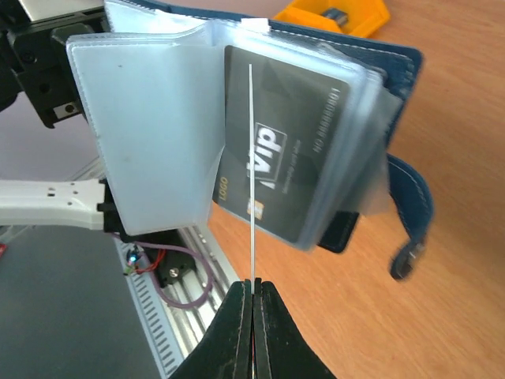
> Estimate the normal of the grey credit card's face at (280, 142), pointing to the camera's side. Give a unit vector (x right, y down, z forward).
[-0.55, 0.46, -0.70]
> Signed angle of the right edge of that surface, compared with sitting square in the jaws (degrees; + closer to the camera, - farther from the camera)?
33
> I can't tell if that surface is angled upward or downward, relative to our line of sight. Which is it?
down
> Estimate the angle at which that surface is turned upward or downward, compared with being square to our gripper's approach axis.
down by 7 degrees
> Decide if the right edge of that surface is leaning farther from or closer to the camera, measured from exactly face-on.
closer
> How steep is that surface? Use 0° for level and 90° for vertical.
59 degrees
